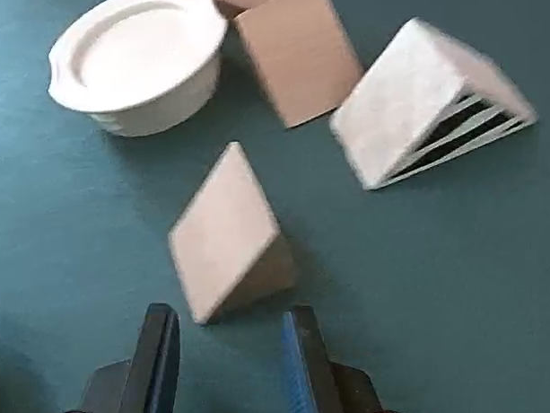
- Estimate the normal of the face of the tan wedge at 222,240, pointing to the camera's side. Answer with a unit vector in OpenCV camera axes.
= (-0.73, -0.12, -0.68)
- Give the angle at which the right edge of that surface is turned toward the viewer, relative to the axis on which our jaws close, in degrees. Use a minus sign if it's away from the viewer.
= 51
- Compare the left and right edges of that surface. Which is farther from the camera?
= The left edge.
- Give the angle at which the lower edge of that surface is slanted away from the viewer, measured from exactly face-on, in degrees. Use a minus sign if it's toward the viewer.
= -8
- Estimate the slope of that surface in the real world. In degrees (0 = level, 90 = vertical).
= 41°.
